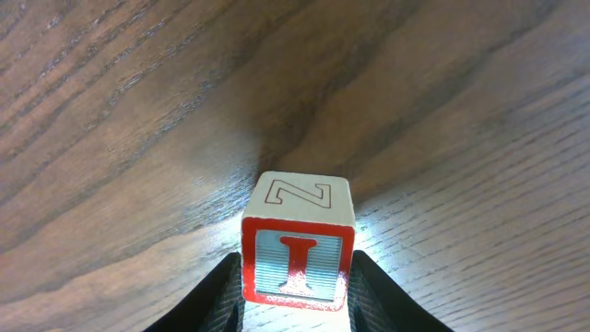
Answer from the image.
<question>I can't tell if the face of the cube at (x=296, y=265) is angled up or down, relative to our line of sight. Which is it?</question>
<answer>Down.</answer>
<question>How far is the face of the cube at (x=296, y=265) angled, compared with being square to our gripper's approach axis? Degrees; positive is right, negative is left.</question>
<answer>-5</answer>
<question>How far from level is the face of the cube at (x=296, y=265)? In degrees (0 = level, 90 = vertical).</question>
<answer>0 degrees.</answer>
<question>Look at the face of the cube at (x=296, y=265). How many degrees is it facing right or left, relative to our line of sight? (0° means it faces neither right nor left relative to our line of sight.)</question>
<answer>Left by 6 degrees.</answer>
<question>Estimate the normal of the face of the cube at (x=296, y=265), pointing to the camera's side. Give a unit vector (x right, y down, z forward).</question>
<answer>x=-0.08, y=0.37, z=-0.93</answer>
